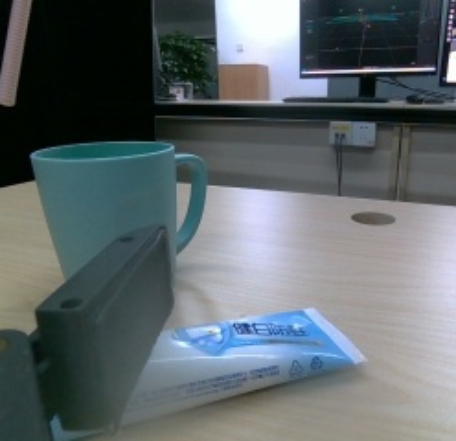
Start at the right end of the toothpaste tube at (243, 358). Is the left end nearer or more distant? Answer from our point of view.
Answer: Nearer
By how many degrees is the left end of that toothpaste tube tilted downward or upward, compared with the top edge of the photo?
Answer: Downward by 13 deg
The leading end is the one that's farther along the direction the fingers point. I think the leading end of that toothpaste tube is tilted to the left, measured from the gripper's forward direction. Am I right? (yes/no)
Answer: No
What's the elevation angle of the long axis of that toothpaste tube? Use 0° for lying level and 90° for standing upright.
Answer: 6 deg
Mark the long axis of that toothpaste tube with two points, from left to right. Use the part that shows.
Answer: (118, 387) and (357, 331)
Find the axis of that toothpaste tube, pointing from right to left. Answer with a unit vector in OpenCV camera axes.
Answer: (-0.93, 0.05, -0.35)
